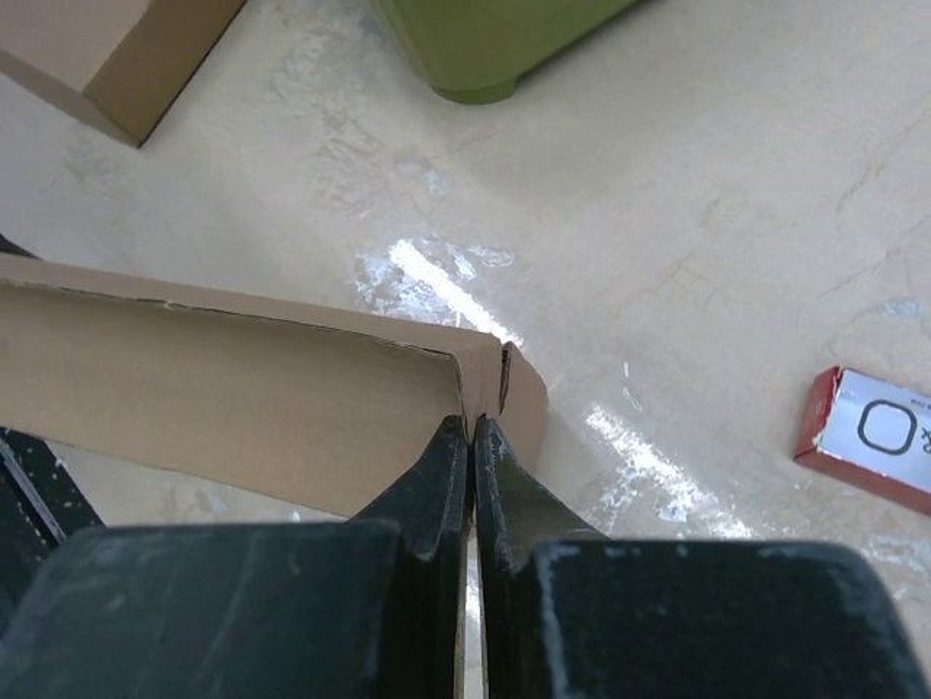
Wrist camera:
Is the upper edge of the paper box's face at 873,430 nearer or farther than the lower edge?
farther

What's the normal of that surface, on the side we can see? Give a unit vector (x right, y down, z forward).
x=-0.25, y=-0.27, z=-0.93

